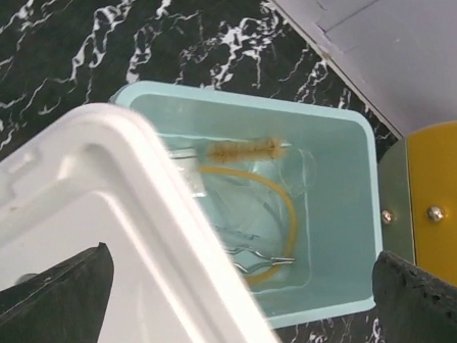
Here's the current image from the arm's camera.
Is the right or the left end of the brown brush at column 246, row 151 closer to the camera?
The left end

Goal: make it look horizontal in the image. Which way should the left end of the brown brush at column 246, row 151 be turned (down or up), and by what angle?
Turn it 4° up

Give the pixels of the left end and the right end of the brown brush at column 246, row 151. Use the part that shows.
column 207, row 154 and column 285, row 148

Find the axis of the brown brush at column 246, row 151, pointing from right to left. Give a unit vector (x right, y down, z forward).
(-0.98, 0.09, -0.17)

